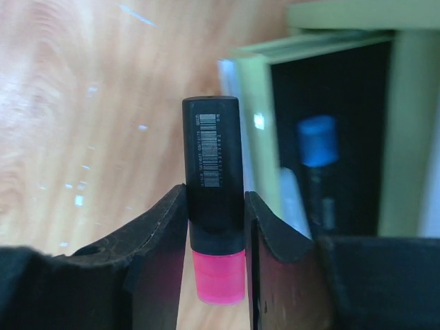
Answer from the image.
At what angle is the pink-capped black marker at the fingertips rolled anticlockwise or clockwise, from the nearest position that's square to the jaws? 0°.
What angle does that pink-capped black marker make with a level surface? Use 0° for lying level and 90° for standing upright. 10°.
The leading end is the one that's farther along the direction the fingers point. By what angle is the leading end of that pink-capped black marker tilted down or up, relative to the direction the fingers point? 52° up.
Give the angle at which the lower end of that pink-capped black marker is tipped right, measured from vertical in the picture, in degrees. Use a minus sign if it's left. 2
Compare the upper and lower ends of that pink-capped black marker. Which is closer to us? The upper end.
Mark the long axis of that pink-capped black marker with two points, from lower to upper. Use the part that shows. <217, 305> and <212, 96>
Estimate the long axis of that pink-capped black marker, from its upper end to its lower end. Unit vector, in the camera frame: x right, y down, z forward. [0.02, 0.97, 0.23]
